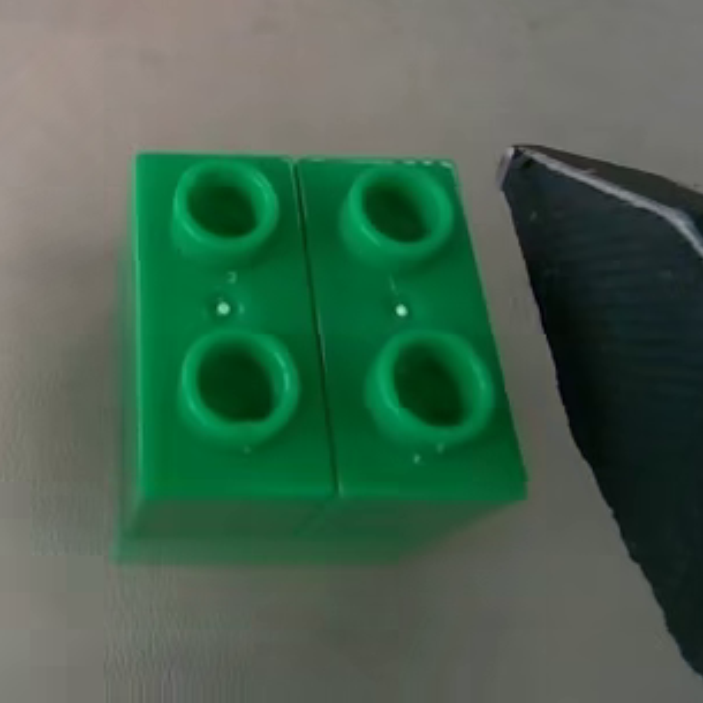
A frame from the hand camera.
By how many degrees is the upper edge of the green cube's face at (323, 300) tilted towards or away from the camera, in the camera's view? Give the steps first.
Normal (right, down, forward): x=0.22, y=-0.31, z=-0.93
Result: 21 deg away
